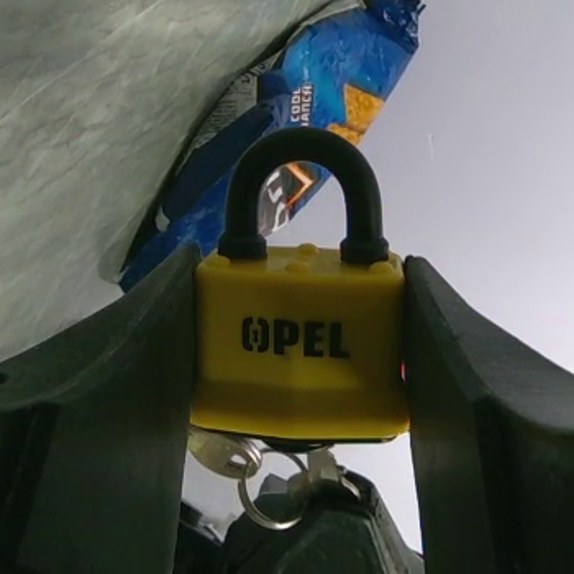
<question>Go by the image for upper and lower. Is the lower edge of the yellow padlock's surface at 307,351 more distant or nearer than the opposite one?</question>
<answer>More distant</answer>
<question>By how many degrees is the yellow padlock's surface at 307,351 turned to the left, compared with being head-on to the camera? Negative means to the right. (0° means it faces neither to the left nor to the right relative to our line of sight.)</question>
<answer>3</answer>
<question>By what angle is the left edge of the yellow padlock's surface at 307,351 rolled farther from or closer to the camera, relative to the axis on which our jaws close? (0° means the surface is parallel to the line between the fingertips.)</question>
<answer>Farther from the camera by 1 degree</answer>
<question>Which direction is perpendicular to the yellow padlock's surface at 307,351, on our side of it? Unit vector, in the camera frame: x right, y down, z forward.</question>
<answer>[-0.09, 0.18, -0.98]</answer>
